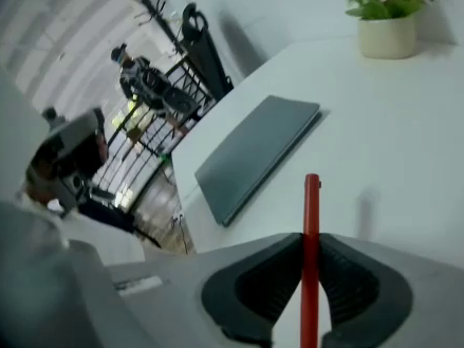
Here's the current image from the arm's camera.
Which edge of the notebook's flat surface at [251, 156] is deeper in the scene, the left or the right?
left
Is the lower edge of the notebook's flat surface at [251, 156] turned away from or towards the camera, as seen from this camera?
towards
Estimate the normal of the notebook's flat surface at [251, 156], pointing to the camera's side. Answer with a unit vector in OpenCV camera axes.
[-0.67, -0.48, -0.57]
